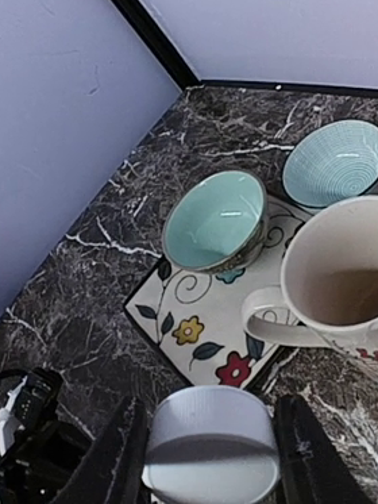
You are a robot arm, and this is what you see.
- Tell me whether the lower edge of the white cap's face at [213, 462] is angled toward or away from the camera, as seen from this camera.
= away
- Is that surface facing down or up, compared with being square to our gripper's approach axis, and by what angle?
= up by 17°
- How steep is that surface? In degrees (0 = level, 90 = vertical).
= 59°
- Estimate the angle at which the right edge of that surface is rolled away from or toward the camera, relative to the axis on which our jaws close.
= toward by 2°
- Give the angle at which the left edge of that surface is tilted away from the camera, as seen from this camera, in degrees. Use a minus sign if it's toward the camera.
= 3
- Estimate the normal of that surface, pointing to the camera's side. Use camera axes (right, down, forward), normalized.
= [-0.09, 0.29, -0.95]
